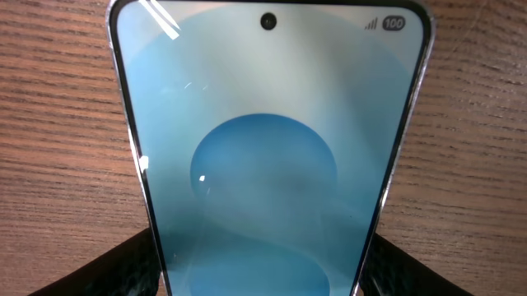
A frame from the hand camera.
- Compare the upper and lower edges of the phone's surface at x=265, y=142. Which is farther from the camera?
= the lower edge
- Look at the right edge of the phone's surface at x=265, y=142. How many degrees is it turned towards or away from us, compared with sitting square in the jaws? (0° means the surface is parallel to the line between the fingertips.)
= away from us by 1°
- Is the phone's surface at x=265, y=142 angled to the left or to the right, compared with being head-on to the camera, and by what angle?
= to the right by 1°
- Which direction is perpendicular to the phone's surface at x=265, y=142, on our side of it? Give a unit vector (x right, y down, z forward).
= (0.01, 0.42, -0.91)
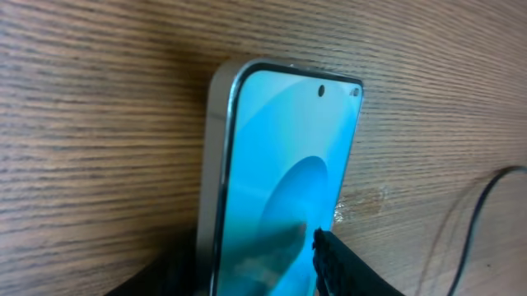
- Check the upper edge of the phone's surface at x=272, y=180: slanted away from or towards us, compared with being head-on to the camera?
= towards us
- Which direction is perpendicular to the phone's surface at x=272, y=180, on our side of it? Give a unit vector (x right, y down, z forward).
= (0.59, 0.28, -0.76)
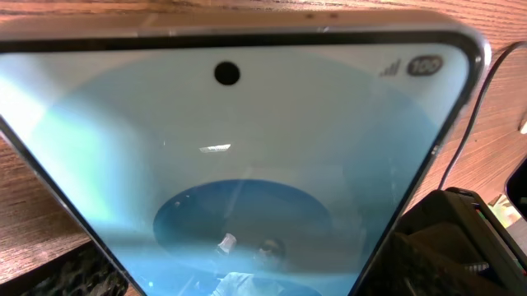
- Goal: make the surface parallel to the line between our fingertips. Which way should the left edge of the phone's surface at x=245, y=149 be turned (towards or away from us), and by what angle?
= turn it away from us by 1°
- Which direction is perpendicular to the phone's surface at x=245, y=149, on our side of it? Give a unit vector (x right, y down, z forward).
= (0.02, 0.61, -0.79)
